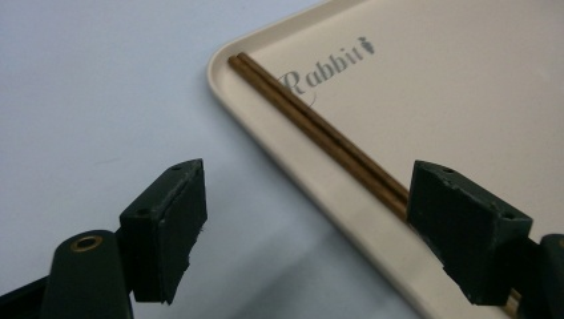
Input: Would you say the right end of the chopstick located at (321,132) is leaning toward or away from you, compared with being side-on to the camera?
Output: toward
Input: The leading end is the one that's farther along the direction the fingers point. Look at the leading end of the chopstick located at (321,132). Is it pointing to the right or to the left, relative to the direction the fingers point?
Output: left
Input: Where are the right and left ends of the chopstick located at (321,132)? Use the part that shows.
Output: (413,212) and (232,54)
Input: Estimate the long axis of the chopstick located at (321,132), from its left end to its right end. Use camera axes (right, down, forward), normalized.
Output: [0.68, 0.66, -0.33]
